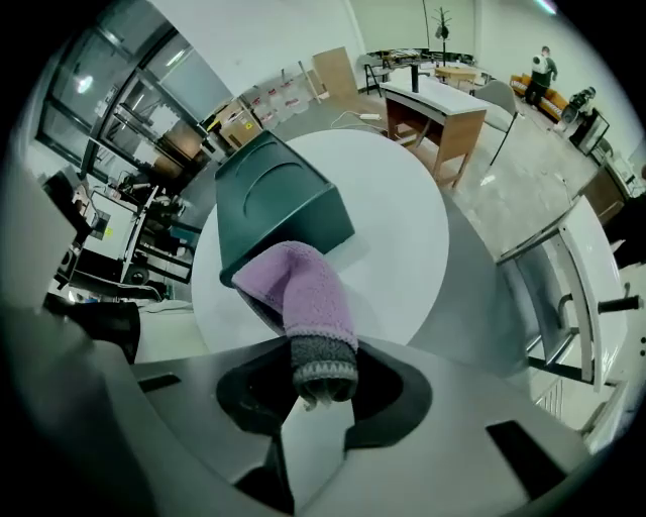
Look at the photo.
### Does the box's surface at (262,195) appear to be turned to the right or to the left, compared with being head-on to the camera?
Left

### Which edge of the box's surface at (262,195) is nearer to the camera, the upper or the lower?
Lower

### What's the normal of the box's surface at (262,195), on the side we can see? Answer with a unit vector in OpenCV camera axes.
x=-0.36, y=-0.31, z=-0.88

